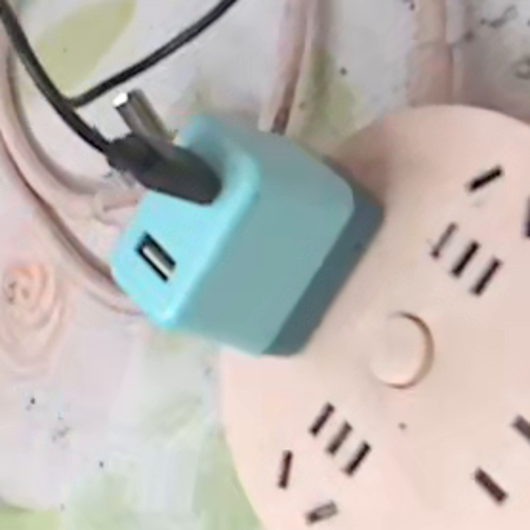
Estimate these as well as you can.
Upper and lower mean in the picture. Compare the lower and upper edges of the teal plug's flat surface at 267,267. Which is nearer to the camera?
Upper.

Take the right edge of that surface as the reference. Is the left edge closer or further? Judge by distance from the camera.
Closer.

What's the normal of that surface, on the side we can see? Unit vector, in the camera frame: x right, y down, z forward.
[0.58, 0.54, -0.61]

